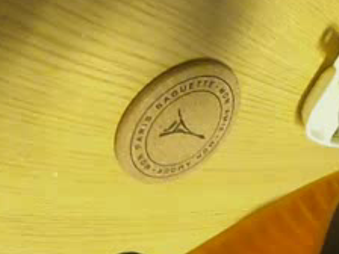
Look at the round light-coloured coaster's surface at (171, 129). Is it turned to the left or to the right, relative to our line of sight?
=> right
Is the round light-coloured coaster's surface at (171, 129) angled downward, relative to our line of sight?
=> yep
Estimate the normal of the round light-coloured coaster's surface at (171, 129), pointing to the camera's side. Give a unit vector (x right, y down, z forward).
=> x=0.58, y=0.46, z=-0.67
